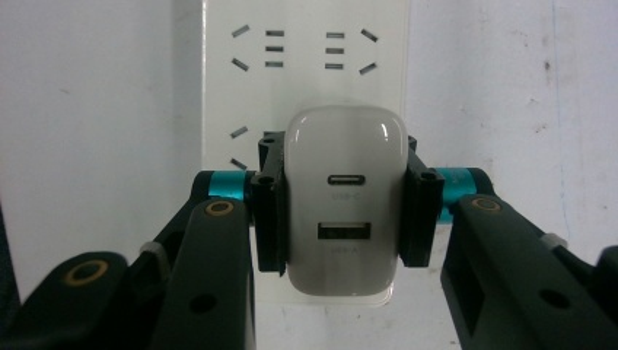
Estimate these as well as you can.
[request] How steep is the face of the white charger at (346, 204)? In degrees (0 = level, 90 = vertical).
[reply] 6 degrees
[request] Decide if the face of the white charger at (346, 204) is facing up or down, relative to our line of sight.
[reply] Down
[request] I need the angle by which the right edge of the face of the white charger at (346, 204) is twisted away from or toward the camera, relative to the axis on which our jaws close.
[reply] Toward by 2 degrees
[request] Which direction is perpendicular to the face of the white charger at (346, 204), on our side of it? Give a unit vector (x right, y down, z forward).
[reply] (-0.03, 0.20, -0.98)
